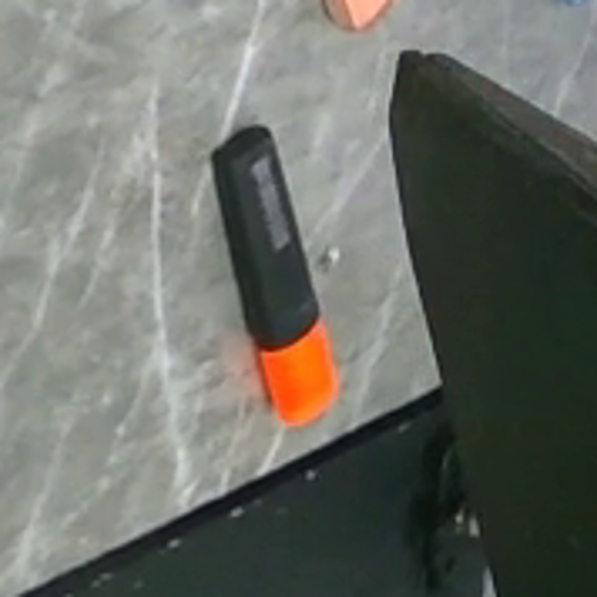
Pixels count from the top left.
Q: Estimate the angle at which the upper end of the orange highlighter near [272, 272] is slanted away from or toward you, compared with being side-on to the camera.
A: 35 degrees toward
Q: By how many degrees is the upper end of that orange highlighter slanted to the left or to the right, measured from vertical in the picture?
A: 14 degrees left
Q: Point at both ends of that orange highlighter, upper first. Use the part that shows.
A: [236, 130] and [311, 422]
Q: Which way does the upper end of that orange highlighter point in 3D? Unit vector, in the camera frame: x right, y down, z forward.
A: [-0.19, -0.79, -0.58]
